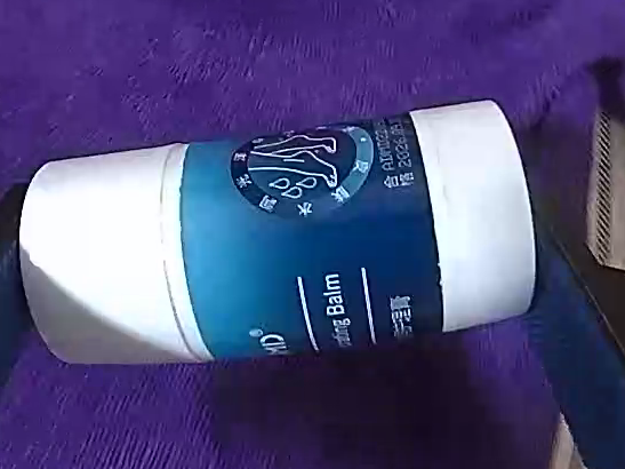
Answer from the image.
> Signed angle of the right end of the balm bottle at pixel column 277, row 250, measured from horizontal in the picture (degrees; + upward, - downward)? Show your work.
Ends: right column 529, row 200; left column 22, row 278
Result: 9
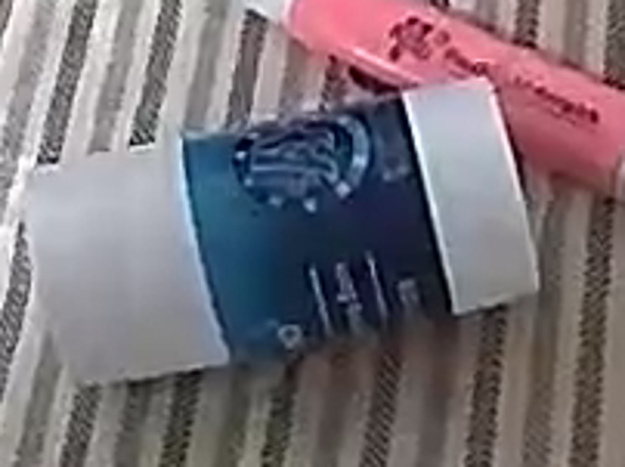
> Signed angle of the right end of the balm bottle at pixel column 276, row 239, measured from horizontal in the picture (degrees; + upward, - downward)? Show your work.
Ends: right column 520, row 174; left column 32, row 298
Result: 14
